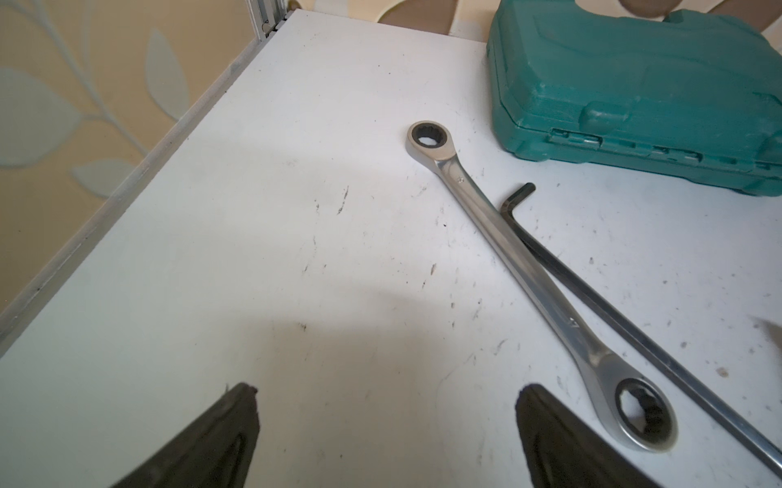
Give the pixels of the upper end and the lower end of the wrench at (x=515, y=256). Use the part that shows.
(x=414, y=123) and (x=663, y=451)
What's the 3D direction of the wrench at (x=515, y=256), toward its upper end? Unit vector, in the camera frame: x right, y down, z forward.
[-0.44, -0.78, 0.44]
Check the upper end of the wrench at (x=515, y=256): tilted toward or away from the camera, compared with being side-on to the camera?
Away from the camera.
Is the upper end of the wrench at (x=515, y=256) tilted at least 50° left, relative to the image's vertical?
No.
